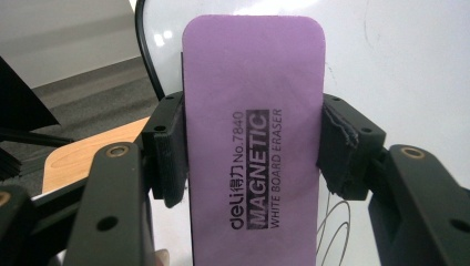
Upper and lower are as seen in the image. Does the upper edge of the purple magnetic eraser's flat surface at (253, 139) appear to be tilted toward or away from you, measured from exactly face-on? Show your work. Normal (right, down, forward): [0.09, 0.13, -0.99]
Result: Toward me.
